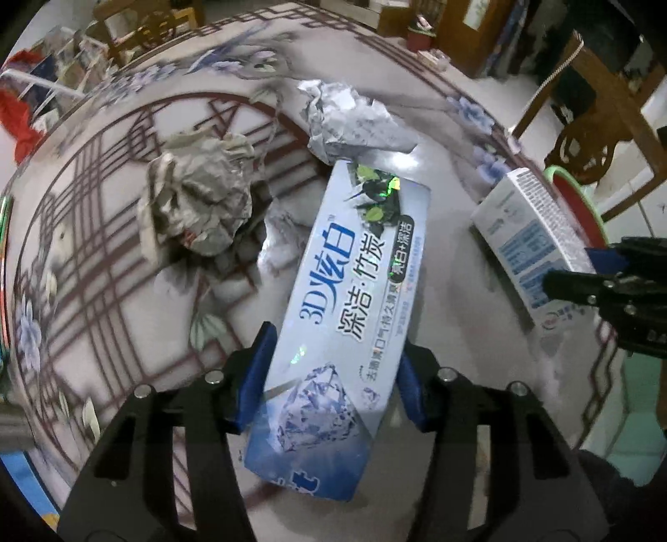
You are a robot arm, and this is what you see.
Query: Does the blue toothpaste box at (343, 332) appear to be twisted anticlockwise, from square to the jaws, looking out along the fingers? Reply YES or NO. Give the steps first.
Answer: Ends: upper (379, 168); lower (300, 491)
Axis, lower to upper (right, down, forward): [0.24, -0.94, 0.26]
Fingers: [-0.02, -0.30, 0.95]
Result: NO
